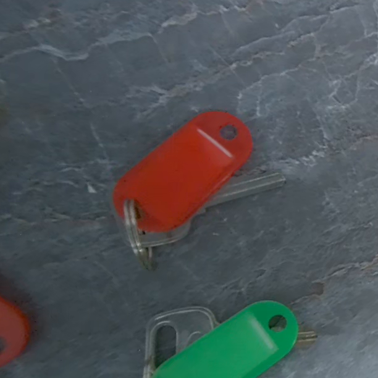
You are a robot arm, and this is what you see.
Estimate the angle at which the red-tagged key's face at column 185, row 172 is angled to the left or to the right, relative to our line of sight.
left by 11 deg
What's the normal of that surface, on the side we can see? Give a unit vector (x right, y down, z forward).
x=-0.18, y=-0.20, z=-0.96
